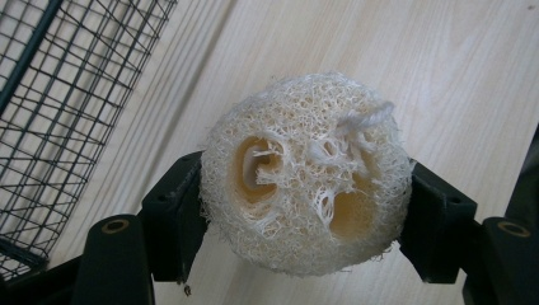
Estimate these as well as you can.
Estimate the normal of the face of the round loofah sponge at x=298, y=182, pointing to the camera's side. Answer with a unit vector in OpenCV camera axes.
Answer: [-0.12, 0.15, -0.98]
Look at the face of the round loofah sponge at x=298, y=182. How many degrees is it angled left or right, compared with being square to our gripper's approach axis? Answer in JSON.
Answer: {"direction": "left", "degrees": 7}
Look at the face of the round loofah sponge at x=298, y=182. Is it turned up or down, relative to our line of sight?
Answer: down
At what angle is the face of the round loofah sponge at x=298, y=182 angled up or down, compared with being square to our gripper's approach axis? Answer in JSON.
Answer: {"direction": "up", "degrees": 9}
